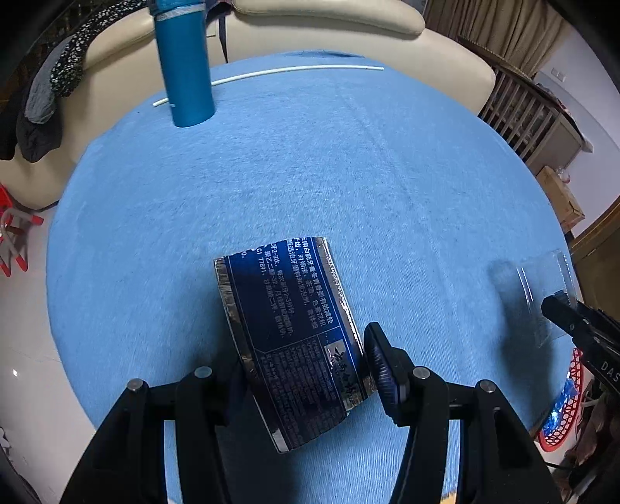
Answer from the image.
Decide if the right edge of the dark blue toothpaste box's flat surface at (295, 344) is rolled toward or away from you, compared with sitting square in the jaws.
Away
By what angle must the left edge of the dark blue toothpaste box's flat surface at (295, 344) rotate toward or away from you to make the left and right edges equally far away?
Turn it 15° away from me
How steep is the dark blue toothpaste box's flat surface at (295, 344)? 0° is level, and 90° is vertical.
17°
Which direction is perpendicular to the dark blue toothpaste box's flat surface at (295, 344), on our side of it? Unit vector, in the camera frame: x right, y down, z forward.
x=0.31, y=-0.32, z=-0.90
